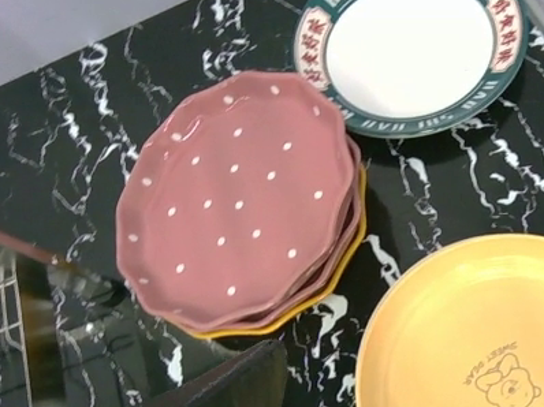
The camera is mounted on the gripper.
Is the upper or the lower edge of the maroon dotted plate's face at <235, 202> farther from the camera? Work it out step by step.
Normal (right, down, forward): x=-0.54, y=-0.39, z=-0.75
Result: Upper.
